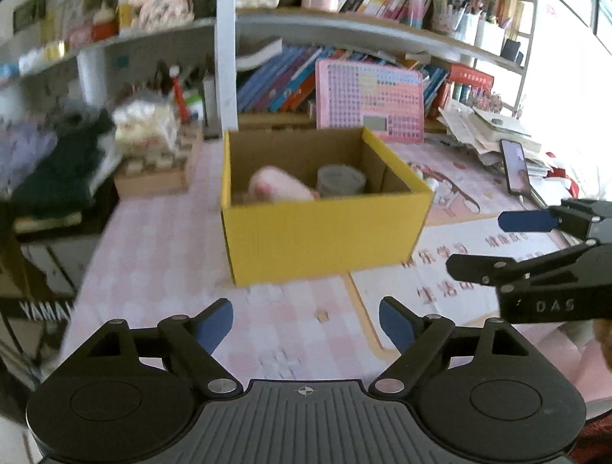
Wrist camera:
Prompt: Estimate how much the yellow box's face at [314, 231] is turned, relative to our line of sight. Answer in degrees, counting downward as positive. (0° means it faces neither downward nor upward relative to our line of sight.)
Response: 42

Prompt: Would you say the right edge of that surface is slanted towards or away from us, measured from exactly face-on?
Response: away

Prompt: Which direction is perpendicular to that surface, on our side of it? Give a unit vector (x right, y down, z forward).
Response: x=0.23, y=0.65, z=-0.72

